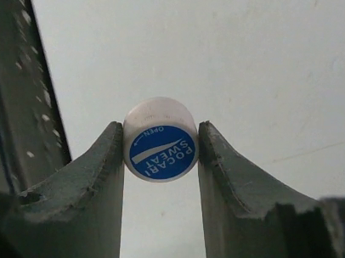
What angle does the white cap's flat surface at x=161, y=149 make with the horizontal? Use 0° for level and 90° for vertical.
24°
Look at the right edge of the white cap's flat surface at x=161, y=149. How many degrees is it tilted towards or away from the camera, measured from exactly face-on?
4° away
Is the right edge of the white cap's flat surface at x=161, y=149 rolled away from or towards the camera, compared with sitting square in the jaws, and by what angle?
4° away
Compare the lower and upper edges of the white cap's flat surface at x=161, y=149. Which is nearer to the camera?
Upper
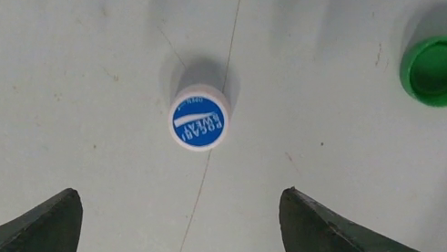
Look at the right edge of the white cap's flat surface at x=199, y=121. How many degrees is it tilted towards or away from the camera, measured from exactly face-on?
4° towards
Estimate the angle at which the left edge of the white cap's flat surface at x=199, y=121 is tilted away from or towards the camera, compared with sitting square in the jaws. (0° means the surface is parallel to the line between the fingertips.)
7° away
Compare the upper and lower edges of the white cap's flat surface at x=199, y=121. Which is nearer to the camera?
Upper
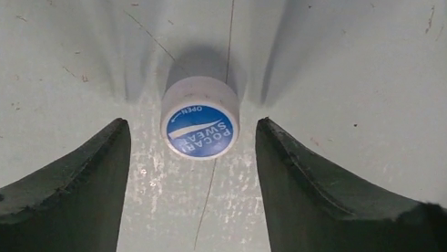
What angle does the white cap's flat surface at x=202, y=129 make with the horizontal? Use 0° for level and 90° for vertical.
1°
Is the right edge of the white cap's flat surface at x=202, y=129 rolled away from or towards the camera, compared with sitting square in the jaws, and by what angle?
2° towards
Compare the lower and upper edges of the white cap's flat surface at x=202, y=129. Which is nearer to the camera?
Upper
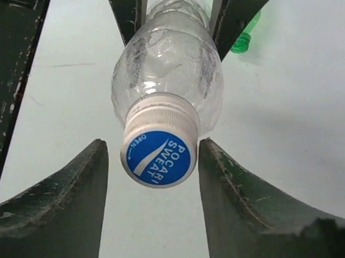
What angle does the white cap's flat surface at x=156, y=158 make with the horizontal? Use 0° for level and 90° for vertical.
48°
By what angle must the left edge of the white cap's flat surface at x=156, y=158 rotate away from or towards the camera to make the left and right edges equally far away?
Turn it 3° towards the camera
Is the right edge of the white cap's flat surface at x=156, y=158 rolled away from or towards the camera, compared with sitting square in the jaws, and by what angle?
3° towards
